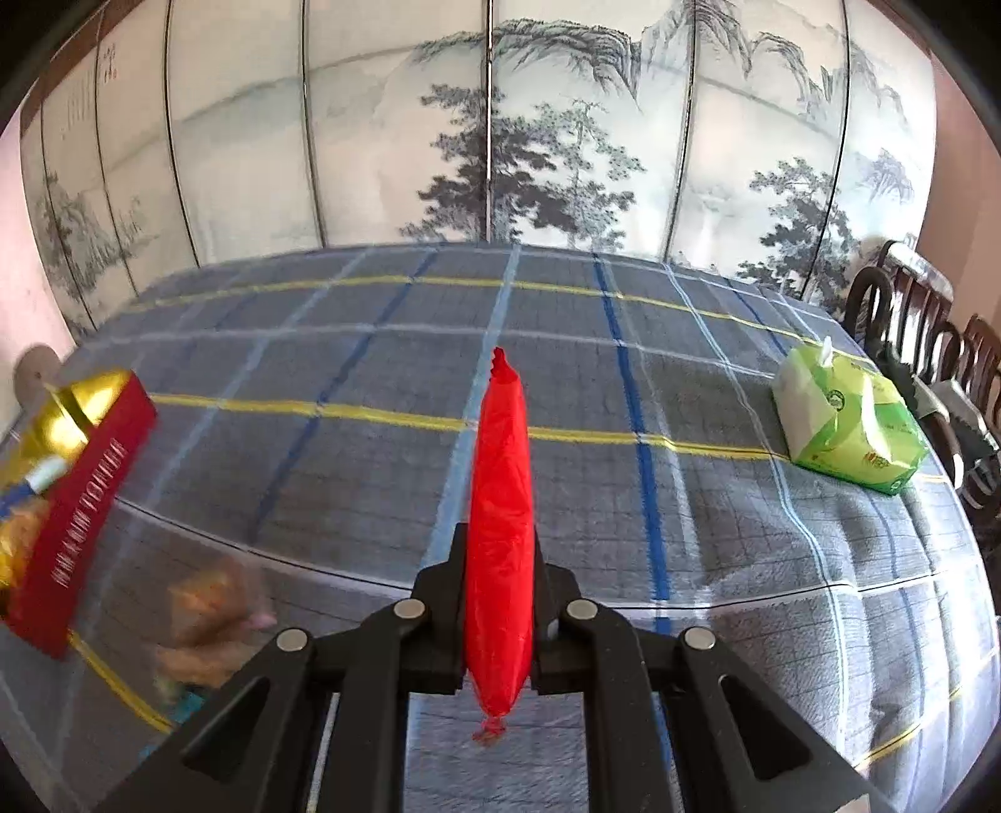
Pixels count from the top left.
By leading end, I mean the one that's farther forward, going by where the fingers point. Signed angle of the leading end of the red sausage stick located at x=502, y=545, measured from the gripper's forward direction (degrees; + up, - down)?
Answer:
35
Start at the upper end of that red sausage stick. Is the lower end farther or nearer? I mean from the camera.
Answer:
nearer
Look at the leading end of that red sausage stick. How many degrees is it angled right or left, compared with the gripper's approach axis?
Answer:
2 deg right
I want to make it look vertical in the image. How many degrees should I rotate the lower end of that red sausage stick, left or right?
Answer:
turn it 2 deg right
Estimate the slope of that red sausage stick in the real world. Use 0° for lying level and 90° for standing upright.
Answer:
5 deg
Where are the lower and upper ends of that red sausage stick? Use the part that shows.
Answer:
x=495, y=739 and x=506, y=347
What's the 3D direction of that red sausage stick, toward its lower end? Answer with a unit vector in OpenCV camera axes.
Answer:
(-0.02, 0.72, -0.69)
